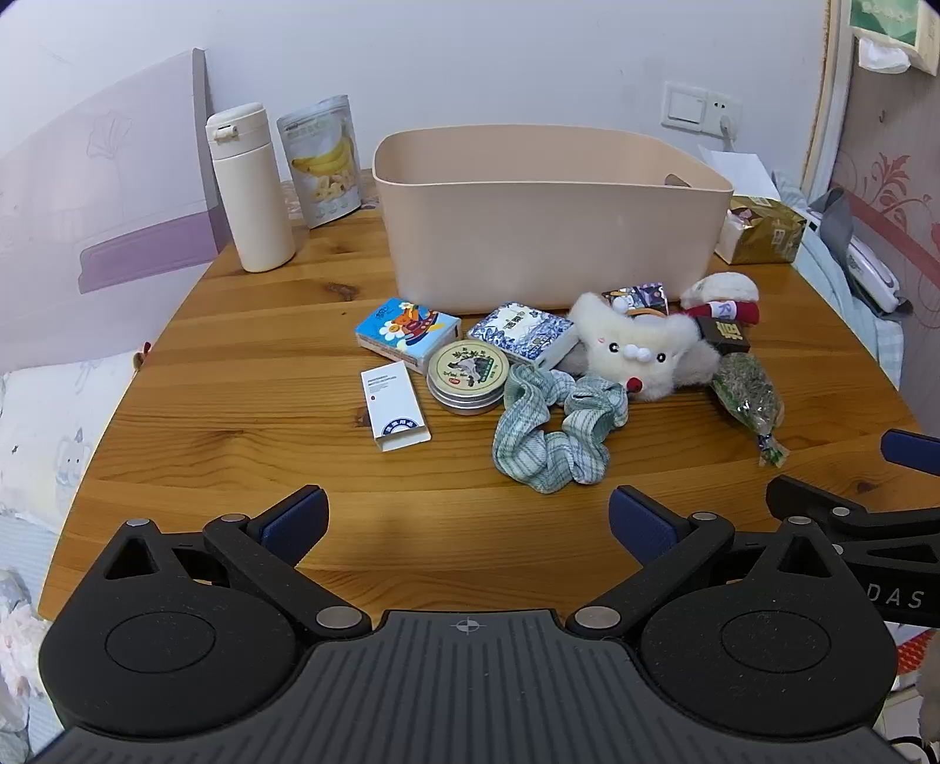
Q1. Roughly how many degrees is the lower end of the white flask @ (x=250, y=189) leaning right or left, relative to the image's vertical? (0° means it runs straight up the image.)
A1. right by 14 degrees

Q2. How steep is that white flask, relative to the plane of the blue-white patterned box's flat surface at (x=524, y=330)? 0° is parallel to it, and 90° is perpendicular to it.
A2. 76 degrees

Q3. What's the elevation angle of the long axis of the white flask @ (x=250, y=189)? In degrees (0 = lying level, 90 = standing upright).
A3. 88 degrees

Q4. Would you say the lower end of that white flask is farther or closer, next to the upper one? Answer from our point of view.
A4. farther

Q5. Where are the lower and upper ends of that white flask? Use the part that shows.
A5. (x=273, y=269) and (x=232, y=108)

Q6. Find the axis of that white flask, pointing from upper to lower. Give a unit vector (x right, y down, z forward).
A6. x=0.01, y=0.69, z=0.72

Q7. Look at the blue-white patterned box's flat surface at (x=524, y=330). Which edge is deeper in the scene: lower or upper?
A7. upper

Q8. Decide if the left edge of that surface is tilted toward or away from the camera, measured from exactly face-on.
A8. away

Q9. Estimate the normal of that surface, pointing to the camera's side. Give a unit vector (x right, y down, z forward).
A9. x=-0.25, y=-0.69, z=-0.68

